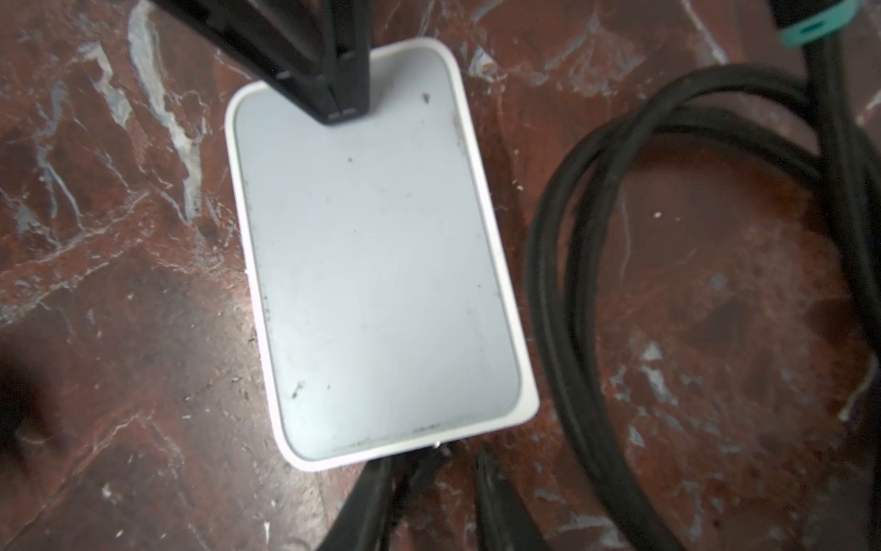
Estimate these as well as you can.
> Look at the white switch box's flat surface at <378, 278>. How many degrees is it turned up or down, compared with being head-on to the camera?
Up by 6 degrees
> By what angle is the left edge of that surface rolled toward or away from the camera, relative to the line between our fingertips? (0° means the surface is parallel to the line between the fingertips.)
Away by 4 degrees
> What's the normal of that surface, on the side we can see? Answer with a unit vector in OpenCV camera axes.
x=-0.02, y=-0.11, z=-0.99
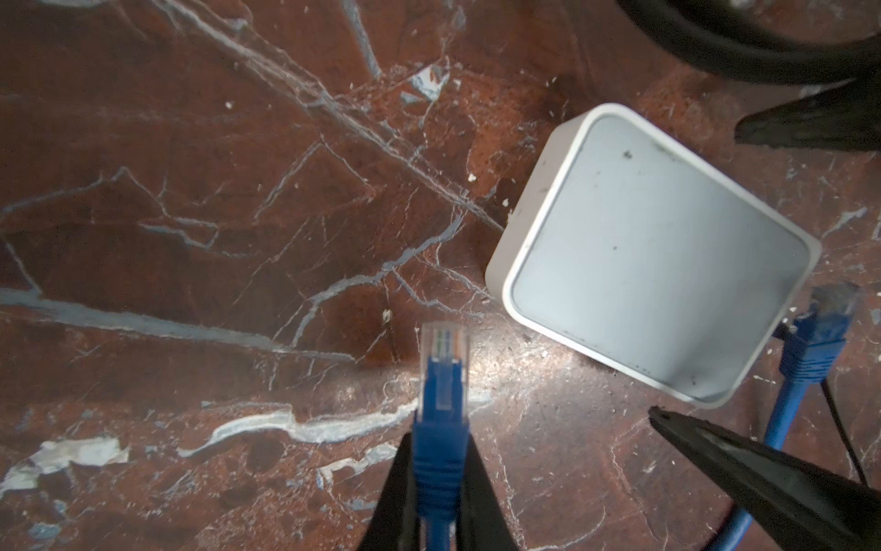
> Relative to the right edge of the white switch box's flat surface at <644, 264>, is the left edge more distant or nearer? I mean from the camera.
Nearer
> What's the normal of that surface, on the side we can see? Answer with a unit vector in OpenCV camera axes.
x=0.12, y=0.21, z=-0.97
